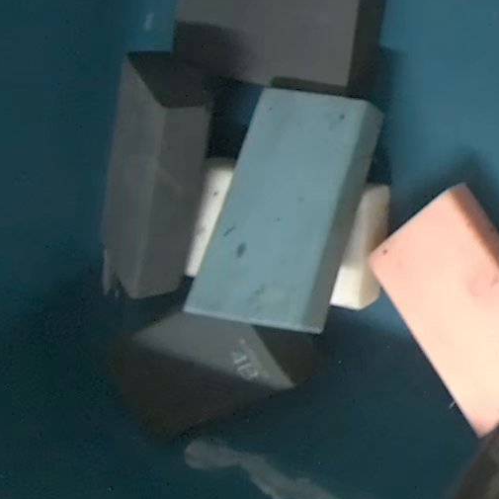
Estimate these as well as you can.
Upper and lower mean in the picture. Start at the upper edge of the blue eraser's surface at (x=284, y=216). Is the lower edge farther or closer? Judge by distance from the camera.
closer
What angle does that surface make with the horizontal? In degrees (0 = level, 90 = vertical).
20 deg
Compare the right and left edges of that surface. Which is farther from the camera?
left
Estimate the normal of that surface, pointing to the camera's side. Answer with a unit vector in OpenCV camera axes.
x=-0.55, y=-0.16, z=-0.82
